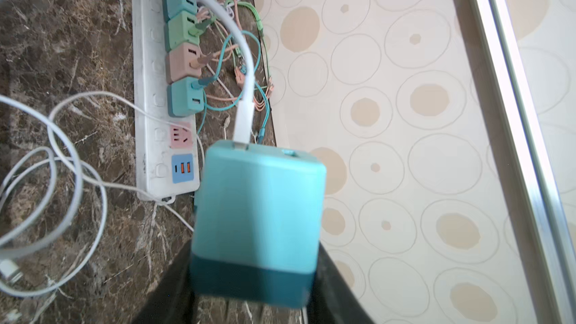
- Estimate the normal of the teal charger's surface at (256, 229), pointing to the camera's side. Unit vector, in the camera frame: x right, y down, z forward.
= x=0.15, y=0.20, z=-0.97
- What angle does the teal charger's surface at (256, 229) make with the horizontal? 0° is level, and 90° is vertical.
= 56 degrees.
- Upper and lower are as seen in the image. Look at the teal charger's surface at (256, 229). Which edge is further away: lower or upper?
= The lower edge.
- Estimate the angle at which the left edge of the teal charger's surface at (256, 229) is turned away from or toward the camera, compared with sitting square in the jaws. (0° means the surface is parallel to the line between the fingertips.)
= 1 degree away from the camera.
